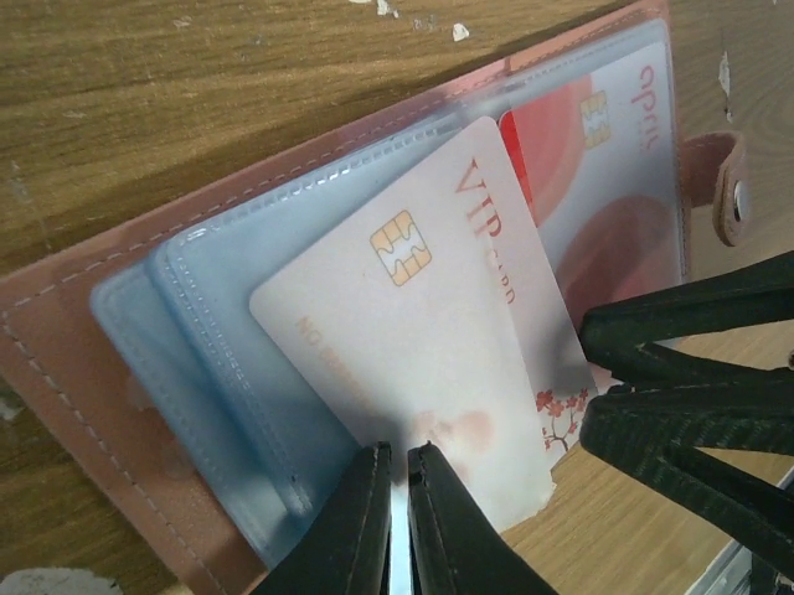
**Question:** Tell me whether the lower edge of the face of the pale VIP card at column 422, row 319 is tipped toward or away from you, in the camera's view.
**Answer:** Away.

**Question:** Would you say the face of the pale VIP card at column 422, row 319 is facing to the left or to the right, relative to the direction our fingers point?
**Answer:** Right.

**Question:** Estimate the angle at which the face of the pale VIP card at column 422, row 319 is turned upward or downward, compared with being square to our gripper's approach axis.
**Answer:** Up by 9 deg.

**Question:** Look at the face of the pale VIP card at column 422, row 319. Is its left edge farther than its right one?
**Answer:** No.

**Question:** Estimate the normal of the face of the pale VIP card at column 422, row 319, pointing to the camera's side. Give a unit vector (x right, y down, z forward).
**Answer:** (0.52, 0.22, -0.82)

